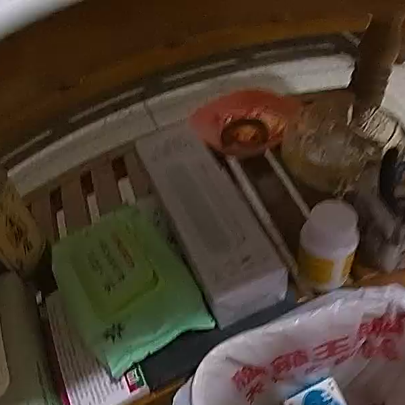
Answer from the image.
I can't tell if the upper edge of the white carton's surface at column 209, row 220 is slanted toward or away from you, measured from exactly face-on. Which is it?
Away from me

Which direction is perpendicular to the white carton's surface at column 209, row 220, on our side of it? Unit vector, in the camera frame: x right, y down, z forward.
[-0.13, -0.68, -0.72]

